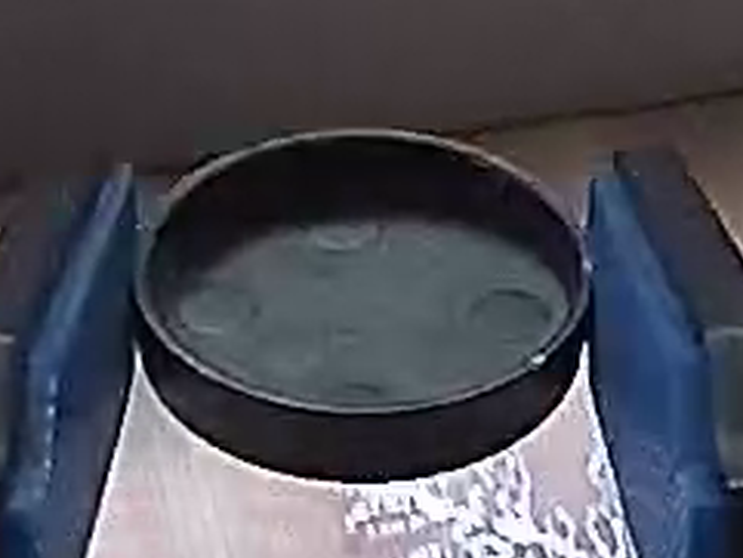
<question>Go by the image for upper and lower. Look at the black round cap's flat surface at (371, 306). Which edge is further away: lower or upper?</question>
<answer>upper</answer>
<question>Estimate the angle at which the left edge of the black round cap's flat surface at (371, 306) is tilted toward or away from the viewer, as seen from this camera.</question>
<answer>3° toward</answer>
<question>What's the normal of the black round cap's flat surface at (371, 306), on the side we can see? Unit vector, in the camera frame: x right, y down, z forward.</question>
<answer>(0.04, -0.73, -0.69)</answer>
